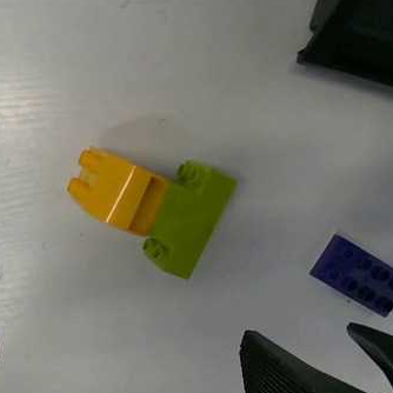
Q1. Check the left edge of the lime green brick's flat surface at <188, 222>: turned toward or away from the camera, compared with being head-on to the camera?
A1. Toward.

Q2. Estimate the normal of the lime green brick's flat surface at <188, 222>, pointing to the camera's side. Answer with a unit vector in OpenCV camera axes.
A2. (0.53, 0.25, -0.81)

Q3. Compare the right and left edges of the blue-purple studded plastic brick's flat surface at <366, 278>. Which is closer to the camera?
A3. Left.

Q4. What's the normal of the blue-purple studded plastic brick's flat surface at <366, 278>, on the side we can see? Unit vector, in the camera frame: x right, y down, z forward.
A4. (0.20, 0.09, -0.98)

